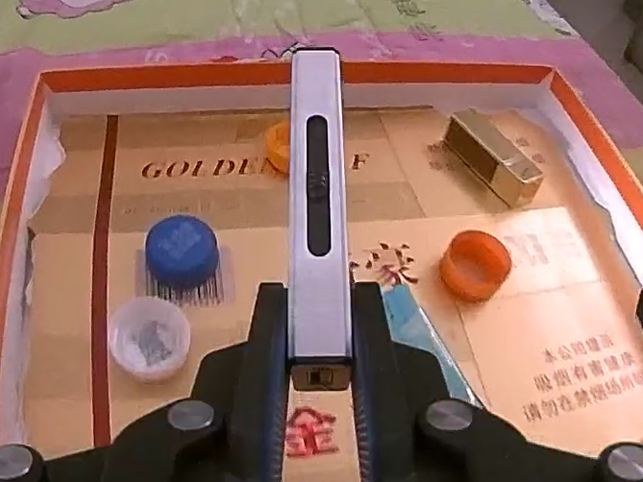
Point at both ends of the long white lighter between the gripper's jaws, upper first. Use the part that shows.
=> (x=313, y=48) and (x=322, y=390)
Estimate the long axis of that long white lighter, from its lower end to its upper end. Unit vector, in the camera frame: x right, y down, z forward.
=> [-0.03, -0.90, 0.45]
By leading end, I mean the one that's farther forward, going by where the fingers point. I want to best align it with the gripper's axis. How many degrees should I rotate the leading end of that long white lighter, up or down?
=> turn it 39° down
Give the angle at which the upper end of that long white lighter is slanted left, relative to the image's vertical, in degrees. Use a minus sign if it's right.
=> 1
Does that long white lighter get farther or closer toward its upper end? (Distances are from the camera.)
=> farther
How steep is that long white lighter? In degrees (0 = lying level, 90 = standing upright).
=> 11°
